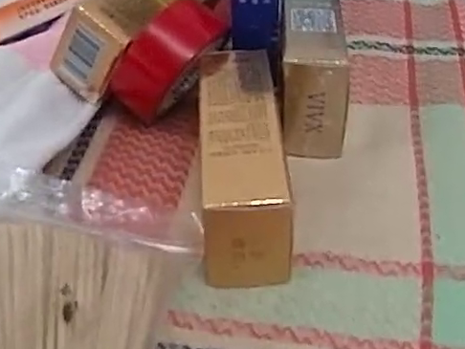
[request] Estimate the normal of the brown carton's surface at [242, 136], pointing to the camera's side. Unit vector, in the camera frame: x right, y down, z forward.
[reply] (-0.06, -0.77, -0.63)
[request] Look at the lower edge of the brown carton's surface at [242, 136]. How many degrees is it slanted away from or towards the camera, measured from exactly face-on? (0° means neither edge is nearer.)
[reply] towards by 54 degrees
